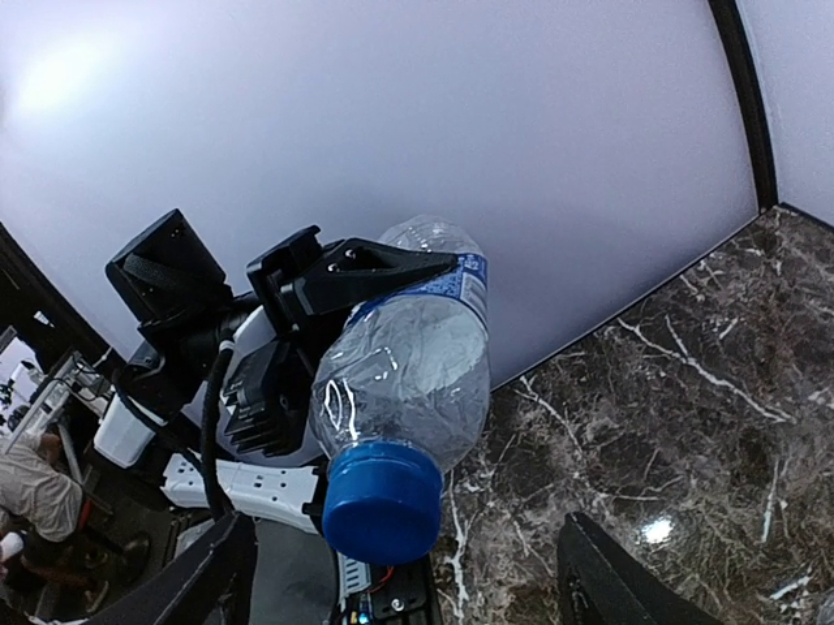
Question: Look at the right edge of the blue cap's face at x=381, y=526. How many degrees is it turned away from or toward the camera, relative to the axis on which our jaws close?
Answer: 3 deg toward the camera.

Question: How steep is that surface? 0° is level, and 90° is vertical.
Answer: 77 deg.

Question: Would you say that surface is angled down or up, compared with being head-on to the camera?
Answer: Down.

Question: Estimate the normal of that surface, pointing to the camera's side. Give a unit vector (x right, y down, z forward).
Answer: x=-0.03, y=0.36, z=-0.93

